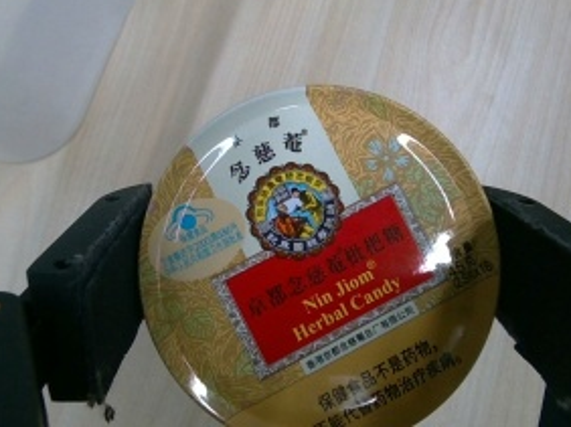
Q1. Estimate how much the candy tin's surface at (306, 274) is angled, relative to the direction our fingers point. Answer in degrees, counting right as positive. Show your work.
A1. Normal (right, down, forward): (0.06, -0.01, -1.00)
Fingers: (-0.03, -0.36, 0.93)
Result: 2

